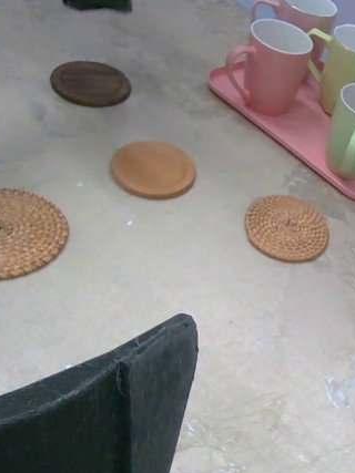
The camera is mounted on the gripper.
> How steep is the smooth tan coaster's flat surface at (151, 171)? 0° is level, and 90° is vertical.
0 degrees
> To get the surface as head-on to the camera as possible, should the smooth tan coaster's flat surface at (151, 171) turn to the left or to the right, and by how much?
turn it 3 degrees left
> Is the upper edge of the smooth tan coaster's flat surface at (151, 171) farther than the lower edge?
yes
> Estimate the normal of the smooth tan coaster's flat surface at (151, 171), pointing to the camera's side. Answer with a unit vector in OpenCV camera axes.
[0.06, -0.66, -0.75]
